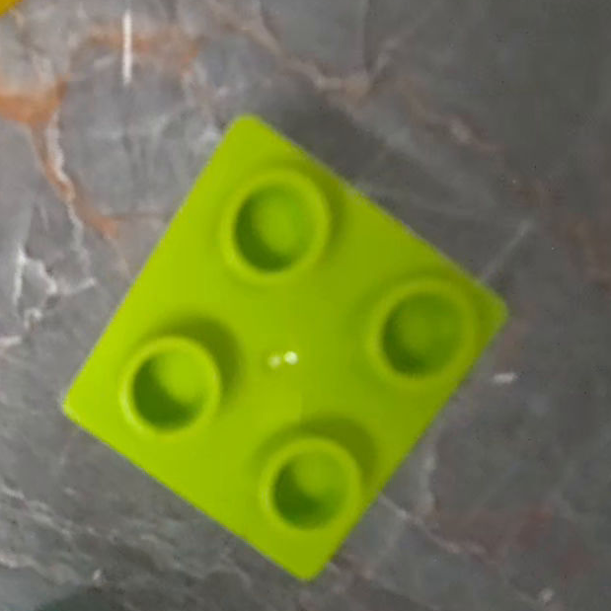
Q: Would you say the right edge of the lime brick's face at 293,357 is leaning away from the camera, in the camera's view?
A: yes
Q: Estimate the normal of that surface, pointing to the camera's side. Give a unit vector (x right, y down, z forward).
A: [0.29, 0.01, -0.96]
